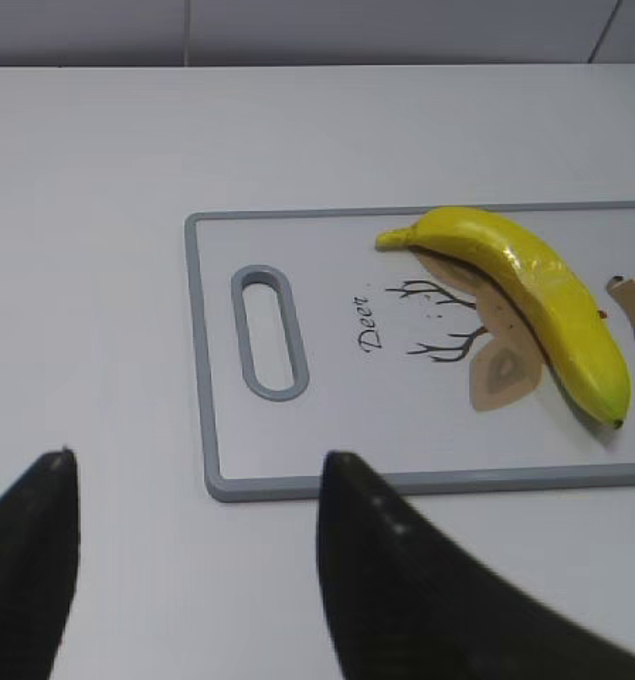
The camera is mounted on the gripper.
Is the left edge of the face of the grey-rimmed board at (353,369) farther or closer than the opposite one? Closer.
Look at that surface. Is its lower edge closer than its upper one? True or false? True.
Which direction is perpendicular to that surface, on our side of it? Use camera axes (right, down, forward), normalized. x=0.14, y=-0.64, z=-0.76
